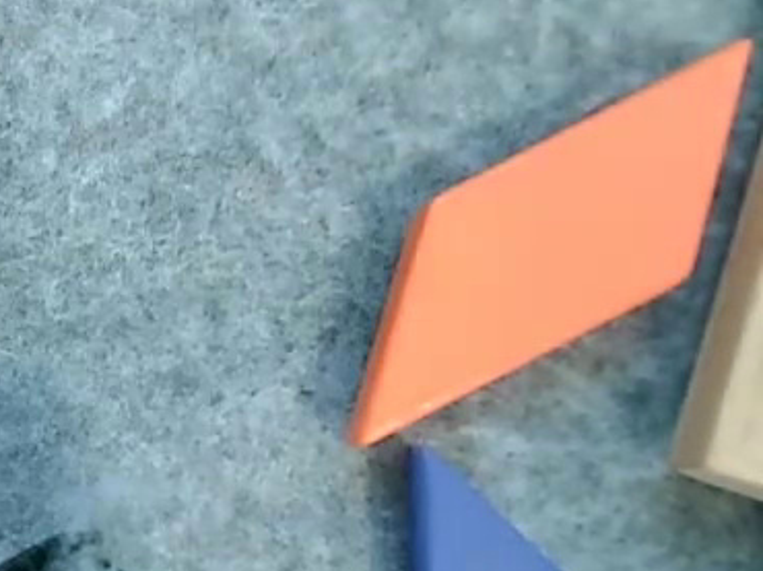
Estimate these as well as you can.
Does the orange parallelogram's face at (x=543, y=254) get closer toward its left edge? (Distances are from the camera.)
Yes.
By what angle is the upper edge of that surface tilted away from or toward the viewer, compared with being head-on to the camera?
13 deg away.
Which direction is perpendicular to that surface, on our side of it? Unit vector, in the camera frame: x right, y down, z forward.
[0.26, -0.19, -0.95]
